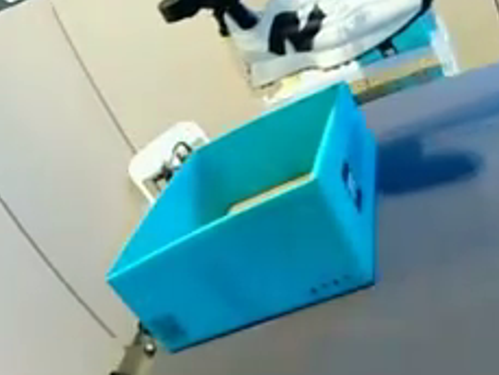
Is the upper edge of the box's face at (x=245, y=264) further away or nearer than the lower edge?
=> nearer
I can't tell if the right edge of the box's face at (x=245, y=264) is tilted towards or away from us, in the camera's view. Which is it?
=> towards
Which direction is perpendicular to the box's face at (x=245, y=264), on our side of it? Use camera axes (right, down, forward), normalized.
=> [-0.21, 0.48, -0.85]
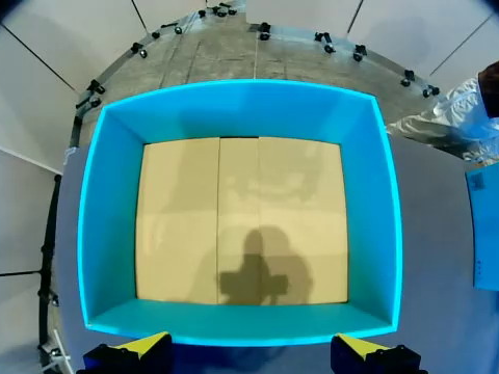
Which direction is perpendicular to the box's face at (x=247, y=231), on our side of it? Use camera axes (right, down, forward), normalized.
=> [-0.01, -0.30, -0.95]
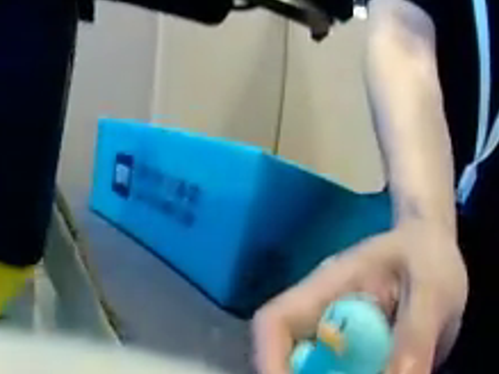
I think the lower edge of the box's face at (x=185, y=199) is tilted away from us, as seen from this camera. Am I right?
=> no
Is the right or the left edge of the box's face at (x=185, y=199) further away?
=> left
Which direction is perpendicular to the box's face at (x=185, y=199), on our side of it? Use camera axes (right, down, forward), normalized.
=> [-0.74, -0.18, -0.64]
